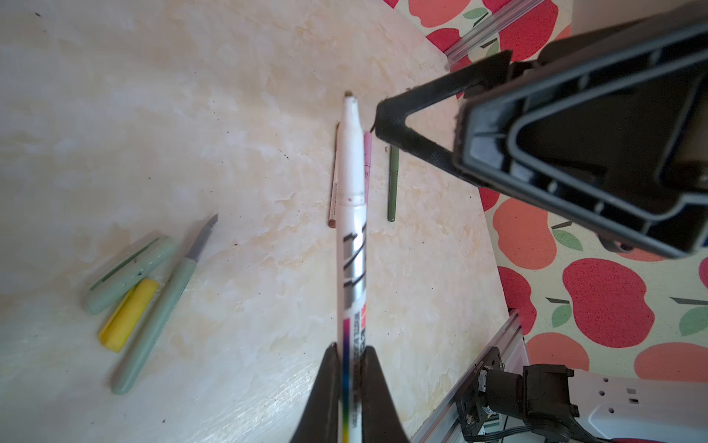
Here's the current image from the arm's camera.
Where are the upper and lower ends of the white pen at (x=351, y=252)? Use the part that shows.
(x=350, y=91) and (x=352, y=442)
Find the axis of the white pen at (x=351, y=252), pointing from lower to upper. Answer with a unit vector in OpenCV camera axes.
(0.00, -0.99, -0.16)
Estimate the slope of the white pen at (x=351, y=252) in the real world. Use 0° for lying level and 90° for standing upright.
18 degrees
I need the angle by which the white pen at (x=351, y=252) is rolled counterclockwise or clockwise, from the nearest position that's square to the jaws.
0 degrees
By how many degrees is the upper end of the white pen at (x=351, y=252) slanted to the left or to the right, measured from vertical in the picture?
0 degrees
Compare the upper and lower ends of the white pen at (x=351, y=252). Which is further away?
lower
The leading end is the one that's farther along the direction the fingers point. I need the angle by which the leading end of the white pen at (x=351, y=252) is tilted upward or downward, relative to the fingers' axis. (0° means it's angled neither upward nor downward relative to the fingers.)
up by 71 degrees
